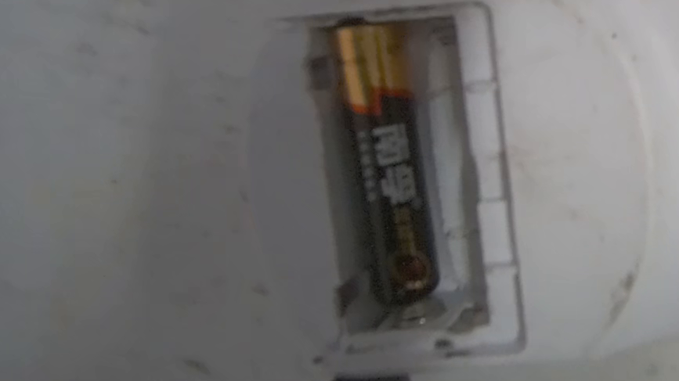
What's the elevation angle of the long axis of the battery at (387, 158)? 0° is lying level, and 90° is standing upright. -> 0°
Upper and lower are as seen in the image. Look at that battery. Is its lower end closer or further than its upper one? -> Further
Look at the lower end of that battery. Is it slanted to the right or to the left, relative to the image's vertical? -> Right
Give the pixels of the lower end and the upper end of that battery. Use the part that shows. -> (415, 302) and (362, 18)
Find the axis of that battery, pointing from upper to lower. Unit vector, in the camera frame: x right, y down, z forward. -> x=0.22, y=0.95, z=0.21
